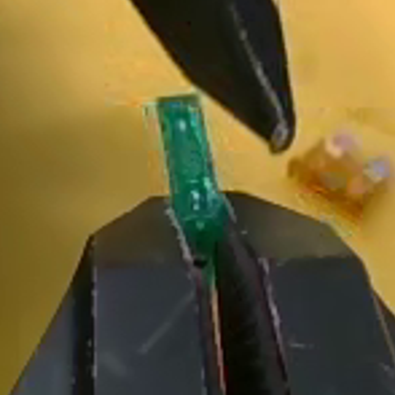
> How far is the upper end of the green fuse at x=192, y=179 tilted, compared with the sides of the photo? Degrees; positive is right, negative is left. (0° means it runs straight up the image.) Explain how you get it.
Ends: upper x=174, y=96; lower x=211, y=264
Result: -13
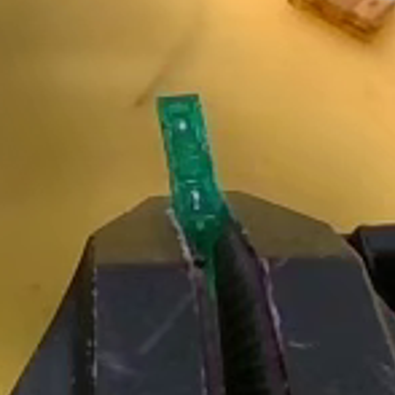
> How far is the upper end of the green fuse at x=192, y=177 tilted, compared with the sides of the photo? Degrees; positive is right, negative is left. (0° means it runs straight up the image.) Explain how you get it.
Ends: upper x=176, y=94; lower x=209, y=261
Result: -11
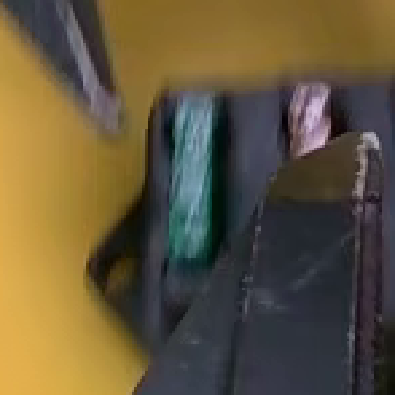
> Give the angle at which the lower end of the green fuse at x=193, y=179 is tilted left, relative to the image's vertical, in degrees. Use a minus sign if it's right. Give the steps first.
Ends: lower x=191, y=264; upper x=194, y=94
Result: 1
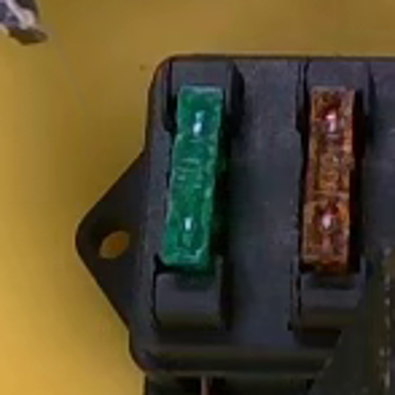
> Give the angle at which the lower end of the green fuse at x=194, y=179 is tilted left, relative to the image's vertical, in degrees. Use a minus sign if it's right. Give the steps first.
Ends: lower x=186, y=271; upper x=203, y=88
Result: 5
